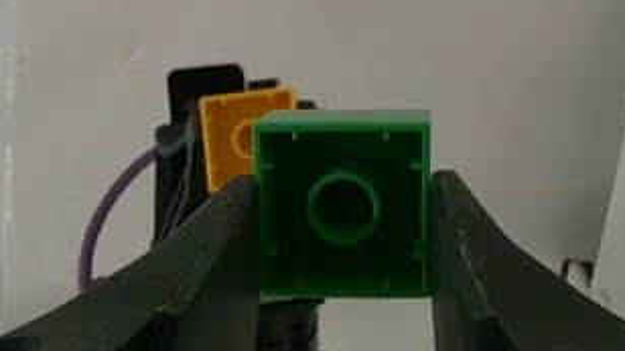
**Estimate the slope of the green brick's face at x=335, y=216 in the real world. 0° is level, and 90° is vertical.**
86 degrees

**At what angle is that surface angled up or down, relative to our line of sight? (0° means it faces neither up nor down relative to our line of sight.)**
Down by 12 degrees

